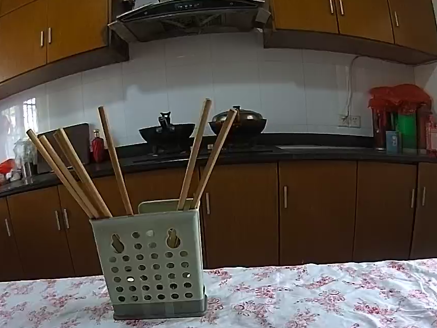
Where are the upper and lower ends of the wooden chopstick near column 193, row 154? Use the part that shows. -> column 209, row 98 and column 179, row 210
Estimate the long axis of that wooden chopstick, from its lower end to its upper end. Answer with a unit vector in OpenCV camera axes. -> x=0.27, y=-0.90, z=-0.36
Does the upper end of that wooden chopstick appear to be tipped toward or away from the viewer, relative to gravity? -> toward
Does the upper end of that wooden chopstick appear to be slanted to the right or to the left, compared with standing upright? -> right
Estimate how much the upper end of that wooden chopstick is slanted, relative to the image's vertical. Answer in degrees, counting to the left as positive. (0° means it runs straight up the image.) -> -15
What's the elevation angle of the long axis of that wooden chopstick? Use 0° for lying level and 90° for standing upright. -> 65°
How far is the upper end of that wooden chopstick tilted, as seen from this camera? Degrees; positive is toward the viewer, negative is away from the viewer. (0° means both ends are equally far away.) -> 21
